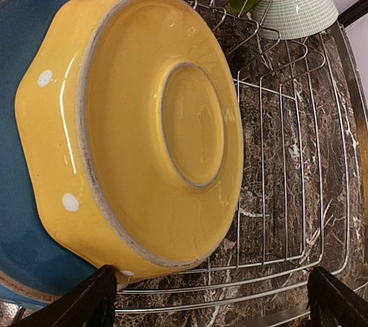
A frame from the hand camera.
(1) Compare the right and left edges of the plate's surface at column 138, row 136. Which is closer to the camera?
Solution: left
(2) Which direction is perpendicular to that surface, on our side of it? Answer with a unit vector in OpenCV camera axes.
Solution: x=0.84, y=-0.06, z=-0.54
